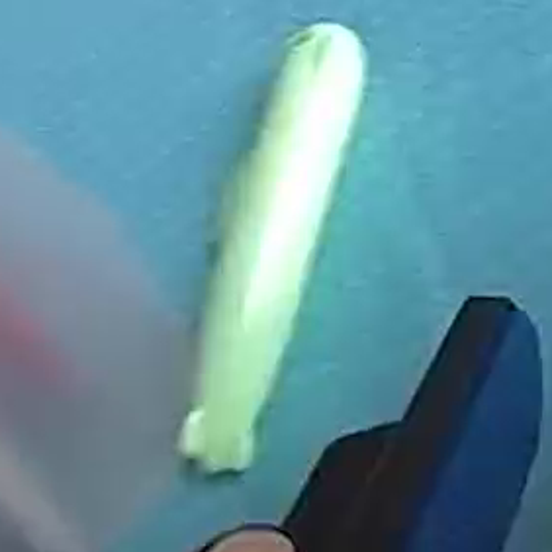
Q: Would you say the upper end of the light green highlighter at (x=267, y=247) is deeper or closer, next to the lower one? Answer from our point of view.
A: Deeper.
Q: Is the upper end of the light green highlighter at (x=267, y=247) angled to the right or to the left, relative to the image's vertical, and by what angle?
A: 15° to the right.
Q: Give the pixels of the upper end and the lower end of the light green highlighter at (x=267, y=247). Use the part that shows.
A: (x=333, y=23) and (x=213, y=474)
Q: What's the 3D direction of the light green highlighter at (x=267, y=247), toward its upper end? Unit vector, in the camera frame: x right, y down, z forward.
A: x=0.27, y=-0.95, z=0.17
